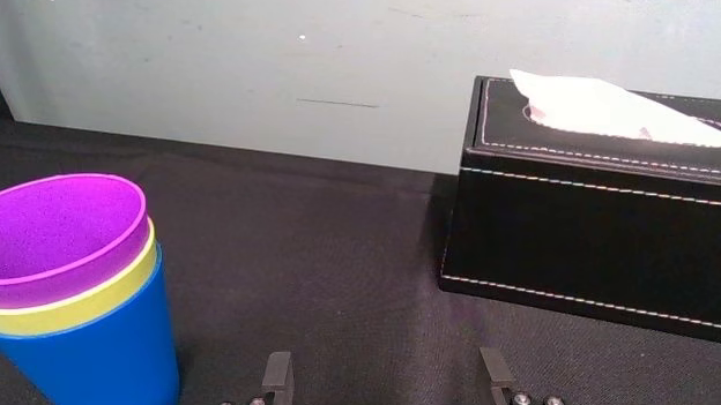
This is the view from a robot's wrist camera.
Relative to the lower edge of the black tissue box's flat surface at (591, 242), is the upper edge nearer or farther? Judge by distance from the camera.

nearer

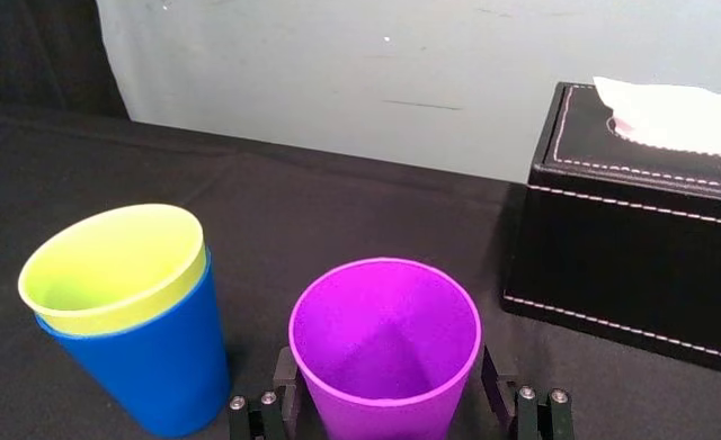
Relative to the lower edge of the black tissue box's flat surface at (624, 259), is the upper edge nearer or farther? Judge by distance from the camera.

nearer

